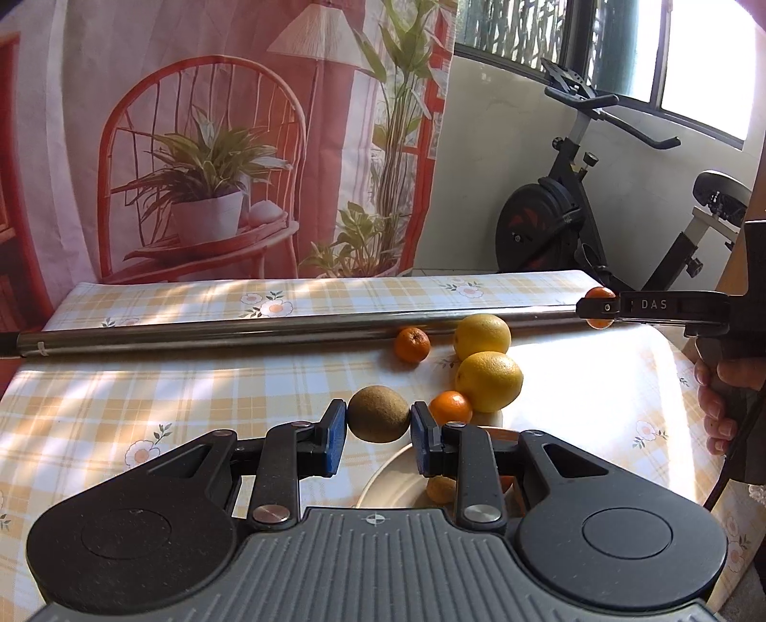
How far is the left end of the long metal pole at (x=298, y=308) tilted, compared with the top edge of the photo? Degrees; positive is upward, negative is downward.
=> -4
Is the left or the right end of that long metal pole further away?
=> right
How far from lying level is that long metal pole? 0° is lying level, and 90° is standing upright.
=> 0°
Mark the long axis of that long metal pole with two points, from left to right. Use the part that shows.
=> (x=9, y=333) and (x=596, y=293)
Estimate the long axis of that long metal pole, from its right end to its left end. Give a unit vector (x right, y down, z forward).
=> (-0.94, 0.06, -0.34)
